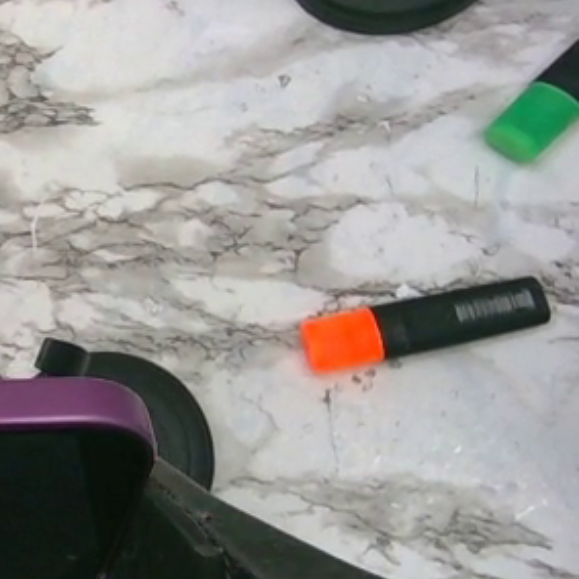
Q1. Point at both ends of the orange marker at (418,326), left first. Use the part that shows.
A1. (305,348) and (547,300)

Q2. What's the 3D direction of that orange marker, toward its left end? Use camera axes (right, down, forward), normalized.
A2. (-0.96, 0.20, -0.19)

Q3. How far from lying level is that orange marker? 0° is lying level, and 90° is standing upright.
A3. 3°.

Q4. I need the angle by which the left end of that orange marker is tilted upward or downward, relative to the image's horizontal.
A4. 11° downward.

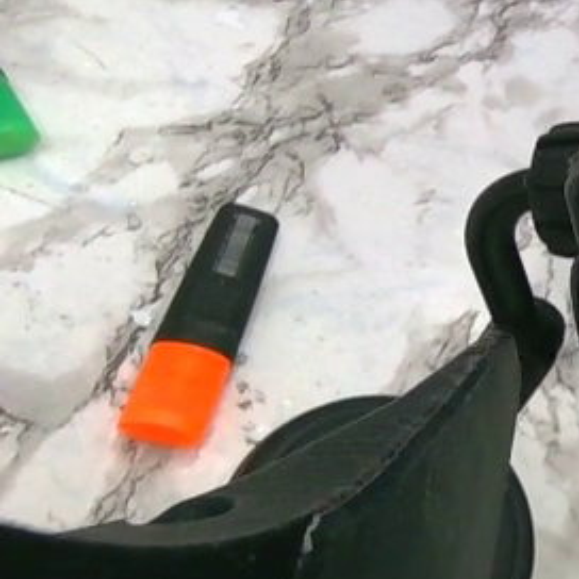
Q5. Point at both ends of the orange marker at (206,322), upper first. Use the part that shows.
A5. (253,209) and (155,443)

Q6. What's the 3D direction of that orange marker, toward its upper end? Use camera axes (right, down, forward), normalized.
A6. (0.24, -0.76, 0.60)

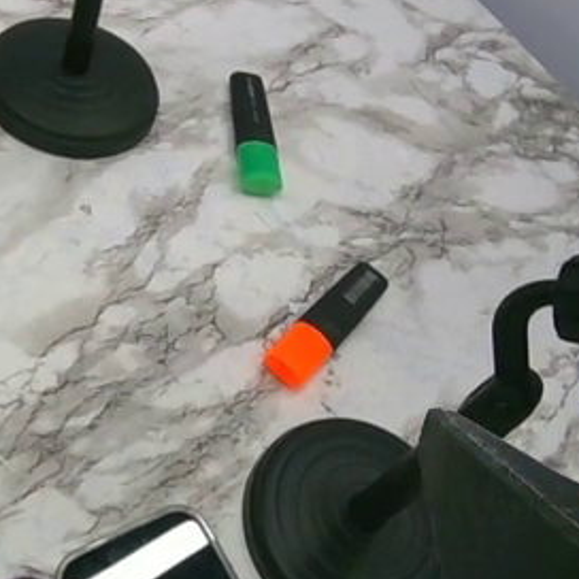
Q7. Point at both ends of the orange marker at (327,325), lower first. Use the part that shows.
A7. (278,379) and (376,271)

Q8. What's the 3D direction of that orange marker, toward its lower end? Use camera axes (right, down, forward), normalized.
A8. (-0.52, 0.52, -0.68)

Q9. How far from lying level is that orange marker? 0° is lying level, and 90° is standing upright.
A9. 1°.

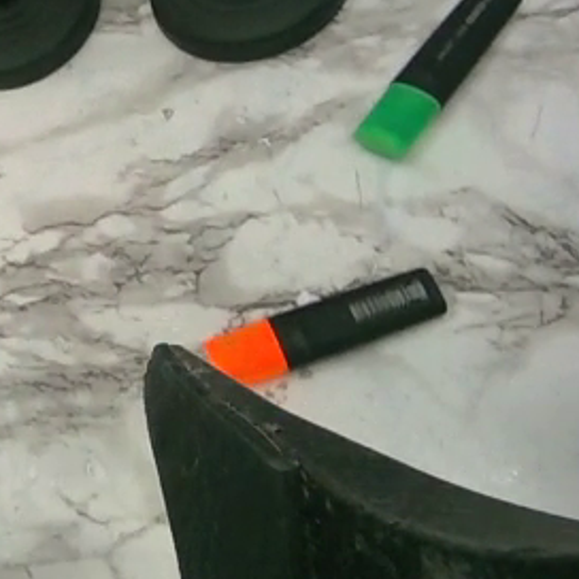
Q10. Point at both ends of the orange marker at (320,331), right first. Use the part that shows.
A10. (438,288) and (211,370)

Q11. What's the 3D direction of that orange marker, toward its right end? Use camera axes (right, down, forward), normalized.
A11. (0.92, -0.37, 0.12)

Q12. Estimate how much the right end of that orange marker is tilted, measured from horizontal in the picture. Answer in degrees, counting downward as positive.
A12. -20

